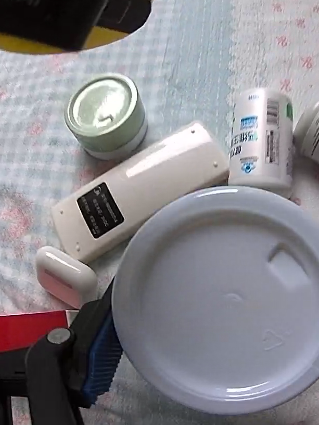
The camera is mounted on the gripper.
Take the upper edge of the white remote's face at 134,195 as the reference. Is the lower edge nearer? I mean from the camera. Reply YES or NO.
YES
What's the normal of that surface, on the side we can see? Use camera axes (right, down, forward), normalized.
x=-0.18, y=-0.23, z=-0.96
